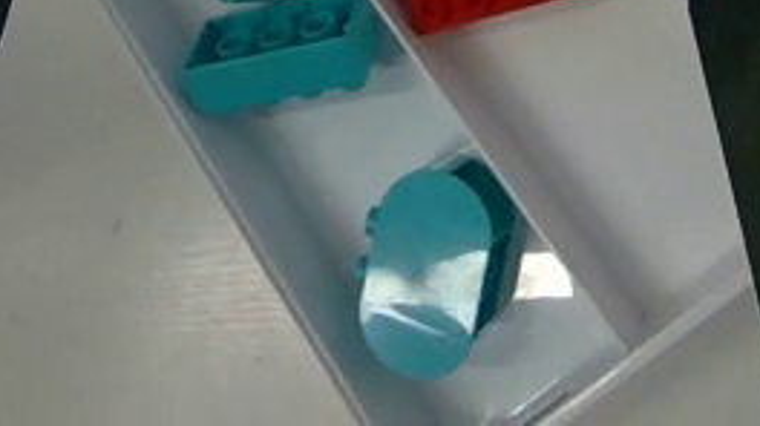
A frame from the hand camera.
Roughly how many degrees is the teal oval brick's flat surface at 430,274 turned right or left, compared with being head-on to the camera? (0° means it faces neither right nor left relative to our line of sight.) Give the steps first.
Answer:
Normal (right, down, forward): [-0.35, 0.21, -0.91]
Result: left by 19°
